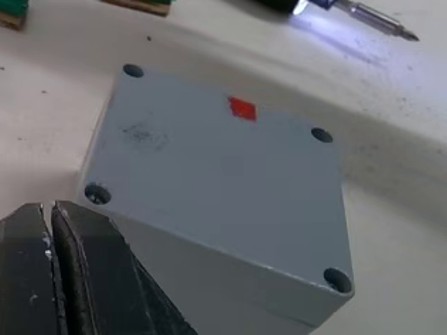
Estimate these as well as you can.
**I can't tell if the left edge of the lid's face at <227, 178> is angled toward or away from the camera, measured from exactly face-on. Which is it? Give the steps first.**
Normal (right, down, forward): [0.40, -0.70, -0.60]
Result: toward the camera

